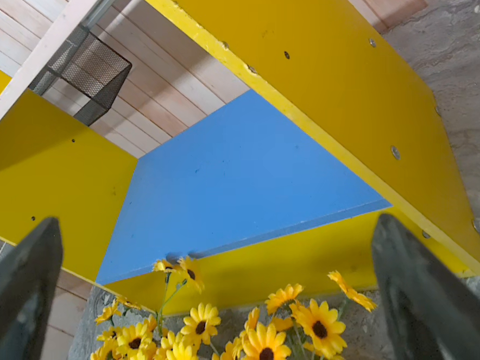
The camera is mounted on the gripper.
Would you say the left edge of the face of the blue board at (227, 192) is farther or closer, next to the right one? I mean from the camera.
farther

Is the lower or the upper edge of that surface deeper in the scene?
the upper edge

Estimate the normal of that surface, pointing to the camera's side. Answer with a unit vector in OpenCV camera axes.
[-0.70, -0.43, -0.57]

